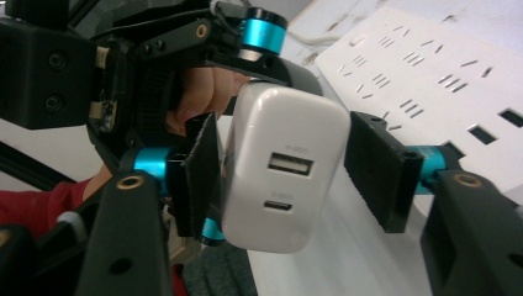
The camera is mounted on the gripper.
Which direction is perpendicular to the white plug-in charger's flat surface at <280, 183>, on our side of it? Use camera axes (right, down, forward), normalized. x=0.04, y=0.27, z=-0.96
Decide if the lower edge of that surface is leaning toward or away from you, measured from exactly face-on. away
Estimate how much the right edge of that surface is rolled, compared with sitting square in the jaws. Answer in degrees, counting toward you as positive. -2
